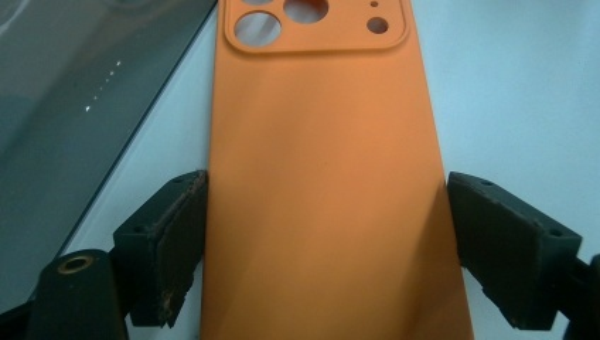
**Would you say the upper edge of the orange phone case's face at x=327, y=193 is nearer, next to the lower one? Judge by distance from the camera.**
no

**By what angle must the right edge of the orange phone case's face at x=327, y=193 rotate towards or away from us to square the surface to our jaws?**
0°

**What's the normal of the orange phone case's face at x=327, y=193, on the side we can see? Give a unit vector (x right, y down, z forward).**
x=-0.01, y=-0.31, z=-0.95

